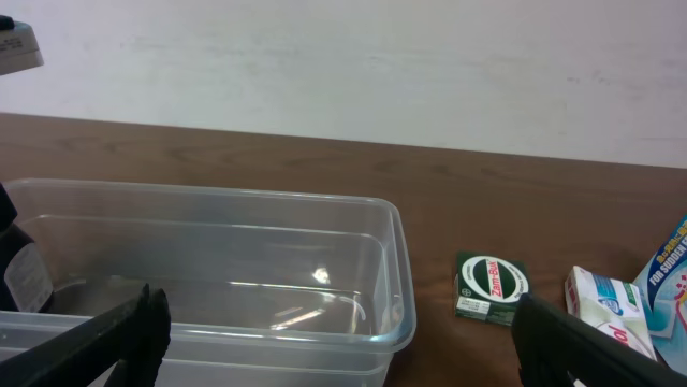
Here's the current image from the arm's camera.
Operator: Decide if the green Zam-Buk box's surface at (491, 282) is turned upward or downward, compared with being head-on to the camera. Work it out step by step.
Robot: Normal (right, down, forward): x=0.02, y=-0.81, z=-0.58
Result: Up
